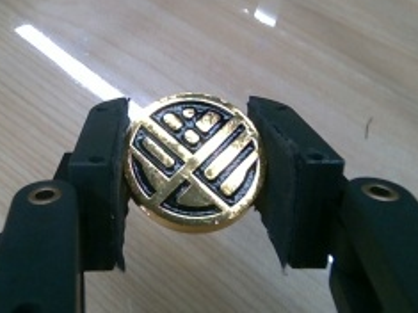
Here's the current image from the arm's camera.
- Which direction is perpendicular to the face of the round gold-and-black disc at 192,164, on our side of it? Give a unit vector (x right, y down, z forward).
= (0.04, -0.35, -0.93)
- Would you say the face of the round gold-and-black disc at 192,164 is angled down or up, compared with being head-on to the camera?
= up
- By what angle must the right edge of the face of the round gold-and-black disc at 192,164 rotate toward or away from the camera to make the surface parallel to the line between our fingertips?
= turn it away from the camera by 5°
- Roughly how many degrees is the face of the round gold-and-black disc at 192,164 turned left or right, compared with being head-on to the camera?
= 0°
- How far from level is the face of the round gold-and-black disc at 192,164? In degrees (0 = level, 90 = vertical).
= 3°
